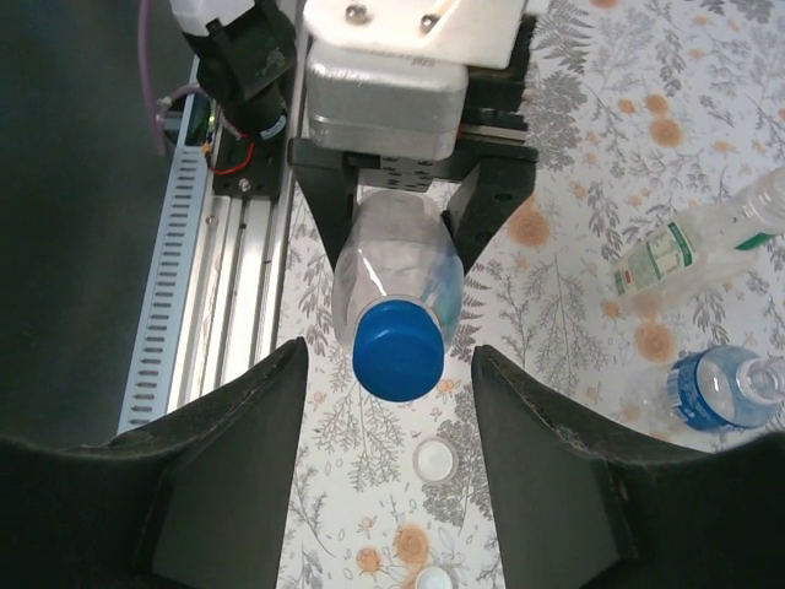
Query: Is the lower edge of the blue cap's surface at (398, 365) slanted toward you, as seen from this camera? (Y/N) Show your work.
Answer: Normal (right, down, forward): [0.04, 0.32, -0.95]
Result: N
